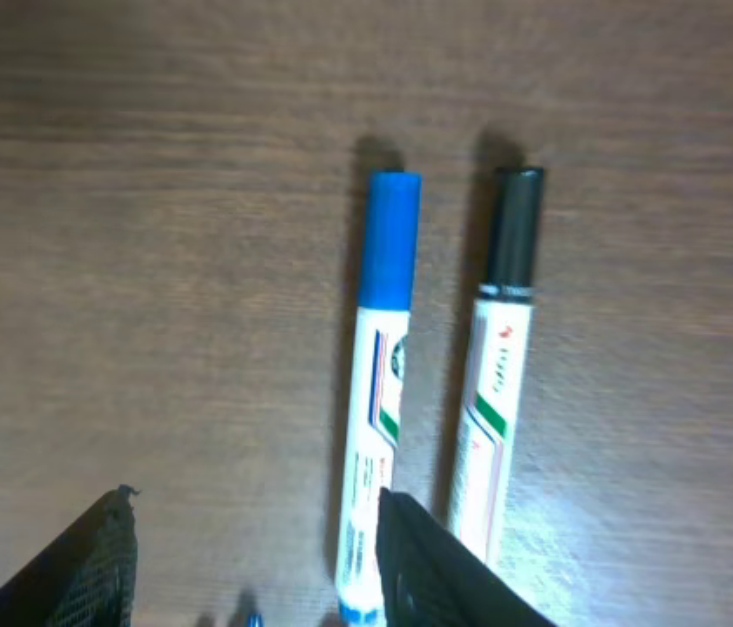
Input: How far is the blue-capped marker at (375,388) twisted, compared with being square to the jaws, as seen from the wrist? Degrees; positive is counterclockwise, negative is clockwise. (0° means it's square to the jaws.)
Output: -4
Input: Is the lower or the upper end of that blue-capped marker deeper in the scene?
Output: the lower end
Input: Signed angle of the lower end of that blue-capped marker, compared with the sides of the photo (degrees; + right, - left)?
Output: -6
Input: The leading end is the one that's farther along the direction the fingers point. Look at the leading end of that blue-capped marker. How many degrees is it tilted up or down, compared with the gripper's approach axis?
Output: up by 74°
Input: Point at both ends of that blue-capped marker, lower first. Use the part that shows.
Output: (349,622) and (398,172)
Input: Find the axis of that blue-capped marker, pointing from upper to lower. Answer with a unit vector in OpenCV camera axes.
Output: x=-0.10, y=0.99, z=0.13
